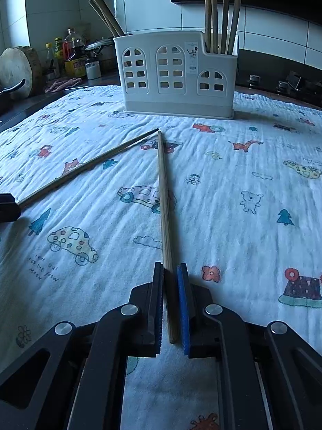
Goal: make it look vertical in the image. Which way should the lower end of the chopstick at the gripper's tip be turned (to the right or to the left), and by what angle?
turn it 4° to the left
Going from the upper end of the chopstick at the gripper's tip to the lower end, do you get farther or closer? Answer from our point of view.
closer
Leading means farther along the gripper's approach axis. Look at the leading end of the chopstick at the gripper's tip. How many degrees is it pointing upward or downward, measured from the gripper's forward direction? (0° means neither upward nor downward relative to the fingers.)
33° upward
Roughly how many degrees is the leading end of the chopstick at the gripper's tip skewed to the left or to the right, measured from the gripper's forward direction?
4° to the left
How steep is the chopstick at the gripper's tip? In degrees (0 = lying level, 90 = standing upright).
1°
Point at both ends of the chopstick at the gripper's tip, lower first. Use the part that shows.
(x=175, y=343) and (x=159, y=130)
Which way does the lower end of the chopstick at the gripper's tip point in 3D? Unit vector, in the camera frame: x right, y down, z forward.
[0.04, 0.73, -0.68]
